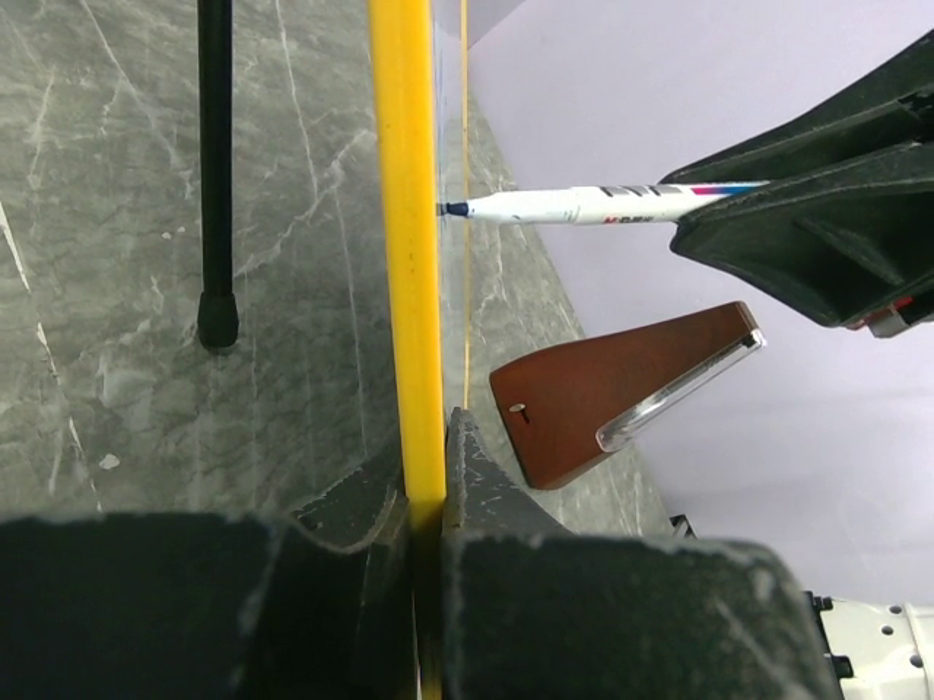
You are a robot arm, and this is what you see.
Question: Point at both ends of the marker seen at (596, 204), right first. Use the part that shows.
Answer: (766, 194) and (444, 214)

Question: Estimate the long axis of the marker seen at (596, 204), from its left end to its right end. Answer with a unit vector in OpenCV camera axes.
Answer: [0.97, -0.12, 0.22]

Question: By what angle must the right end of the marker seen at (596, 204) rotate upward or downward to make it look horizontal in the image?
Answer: turn it 4° down

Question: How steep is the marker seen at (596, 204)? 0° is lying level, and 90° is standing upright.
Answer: 43°

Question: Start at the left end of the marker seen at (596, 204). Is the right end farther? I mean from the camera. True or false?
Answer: true

